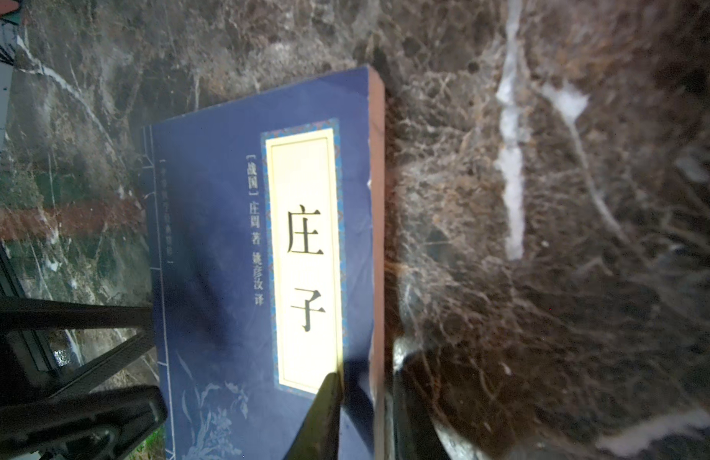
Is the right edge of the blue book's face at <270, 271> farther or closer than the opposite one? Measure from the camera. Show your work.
Normal (right, down, forward): [-0.45, 0.07, -0.89]
Result: Closer
